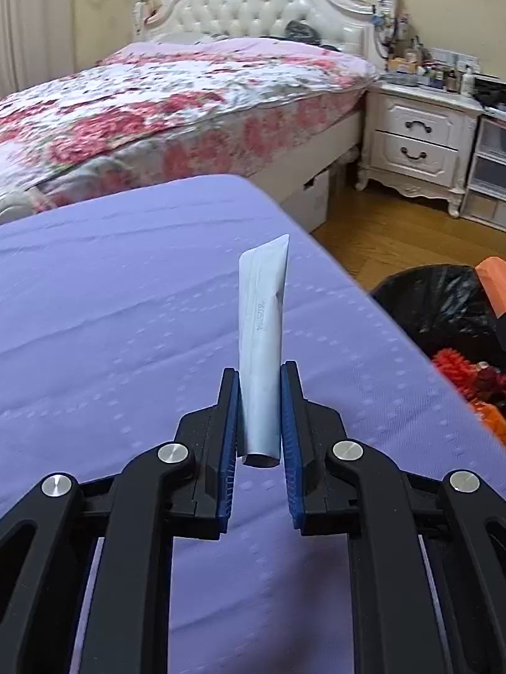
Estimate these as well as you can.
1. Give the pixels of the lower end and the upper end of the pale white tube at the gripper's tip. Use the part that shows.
(259, 466) and (263, 235)
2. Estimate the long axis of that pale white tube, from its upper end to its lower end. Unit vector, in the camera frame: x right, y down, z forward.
[-0.03, 0.79, -0.61]
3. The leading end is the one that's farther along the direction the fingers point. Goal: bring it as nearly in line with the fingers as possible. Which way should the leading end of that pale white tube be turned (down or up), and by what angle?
Turn it down by 29°.
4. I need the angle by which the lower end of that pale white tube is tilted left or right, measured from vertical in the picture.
Left by 1°.
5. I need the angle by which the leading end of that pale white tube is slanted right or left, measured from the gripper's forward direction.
Right by 2°.
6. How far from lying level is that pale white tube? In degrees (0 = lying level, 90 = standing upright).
5°.
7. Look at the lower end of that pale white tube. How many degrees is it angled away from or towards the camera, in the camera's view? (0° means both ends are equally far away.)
Towards the camera by 39°.
